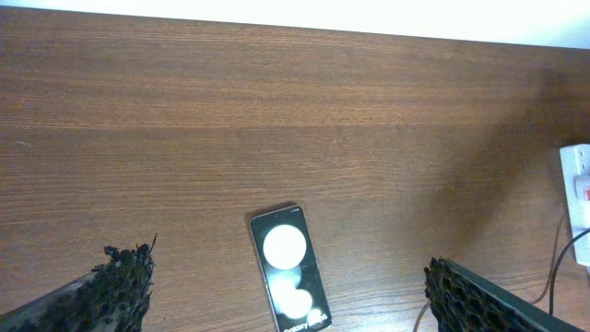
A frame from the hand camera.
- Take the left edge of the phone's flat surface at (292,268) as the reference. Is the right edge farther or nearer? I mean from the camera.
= farther
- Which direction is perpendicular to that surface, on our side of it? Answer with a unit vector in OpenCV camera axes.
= [0.23, -0.12, -0.97]
